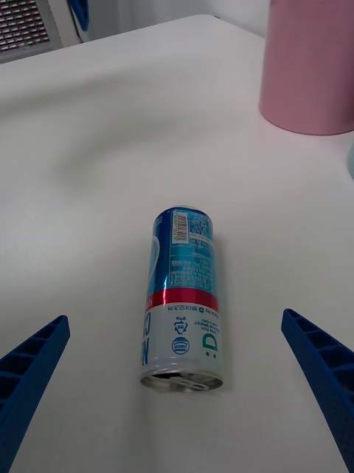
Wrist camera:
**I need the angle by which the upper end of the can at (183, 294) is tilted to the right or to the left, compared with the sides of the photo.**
1° to the right.

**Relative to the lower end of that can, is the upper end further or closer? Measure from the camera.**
Further.

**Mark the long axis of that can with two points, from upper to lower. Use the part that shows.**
(184, 206) and (181, 391)

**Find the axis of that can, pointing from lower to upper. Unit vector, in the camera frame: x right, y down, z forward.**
x=0.03, y=-0.78, z=0.62

